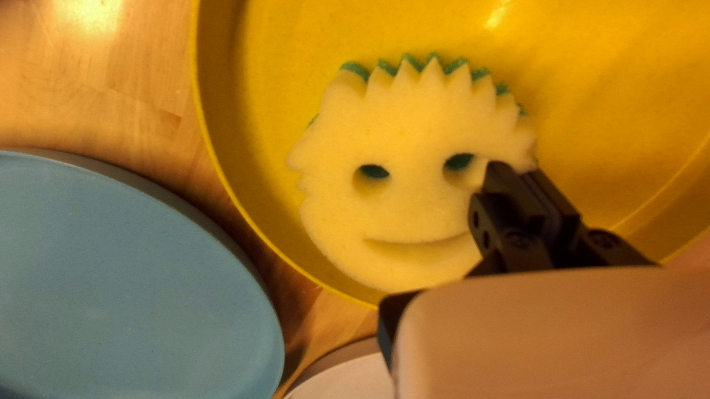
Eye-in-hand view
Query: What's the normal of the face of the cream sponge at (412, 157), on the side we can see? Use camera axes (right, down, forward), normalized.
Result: (-0.09, 0.44, -0.89)
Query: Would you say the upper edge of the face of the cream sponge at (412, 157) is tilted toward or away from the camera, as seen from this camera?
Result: Toward the camera.
